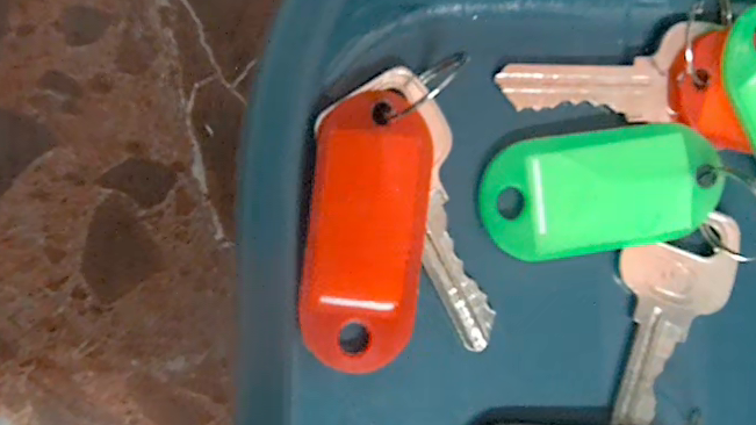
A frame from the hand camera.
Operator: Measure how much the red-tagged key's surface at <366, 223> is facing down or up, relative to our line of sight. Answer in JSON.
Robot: {"direction": "down", "degrees": 4}
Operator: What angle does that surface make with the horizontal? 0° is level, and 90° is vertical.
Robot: 9°
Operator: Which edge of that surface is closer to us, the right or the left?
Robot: left
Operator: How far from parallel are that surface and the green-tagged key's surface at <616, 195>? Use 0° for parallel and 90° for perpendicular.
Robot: 5°
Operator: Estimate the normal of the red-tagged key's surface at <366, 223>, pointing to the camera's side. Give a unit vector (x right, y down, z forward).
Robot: x=0.17, y=0.06, z=-0.98
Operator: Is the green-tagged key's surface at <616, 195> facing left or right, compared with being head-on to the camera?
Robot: right
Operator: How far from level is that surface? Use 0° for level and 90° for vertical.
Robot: 5°
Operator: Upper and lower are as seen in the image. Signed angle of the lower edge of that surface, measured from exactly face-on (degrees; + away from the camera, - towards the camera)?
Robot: 3
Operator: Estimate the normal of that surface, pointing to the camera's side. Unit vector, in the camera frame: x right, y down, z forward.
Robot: x=0.25, y=0.06, z=-0.97
